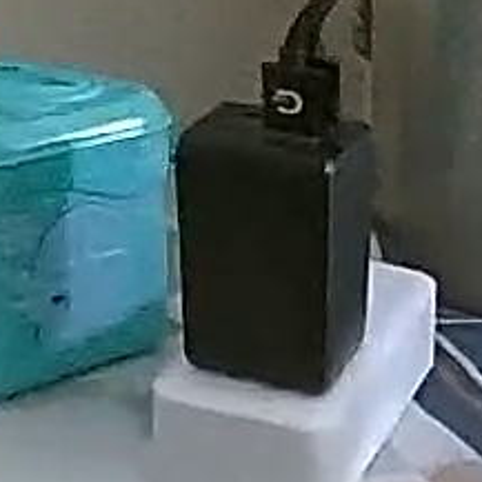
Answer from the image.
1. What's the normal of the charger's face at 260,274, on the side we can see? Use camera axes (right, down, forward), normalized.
[-0.30, 0.37, -0.88]
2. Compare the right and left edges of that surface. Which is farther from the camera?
left
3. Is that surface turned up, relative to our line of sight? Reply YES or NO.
NO
